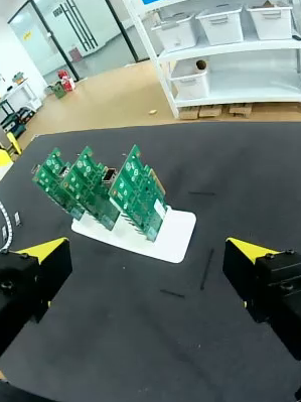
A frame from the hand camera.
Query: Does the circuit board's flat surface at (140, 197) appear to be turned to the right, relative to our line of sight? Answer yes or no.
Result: Yes.
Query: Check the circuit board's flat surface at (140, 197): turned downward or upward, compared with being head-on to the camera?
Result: Down.
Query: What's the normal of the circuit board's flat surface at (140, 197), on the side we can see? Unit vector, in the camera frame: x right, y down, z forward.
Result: x=0.86, y=0.12, z=-0.49
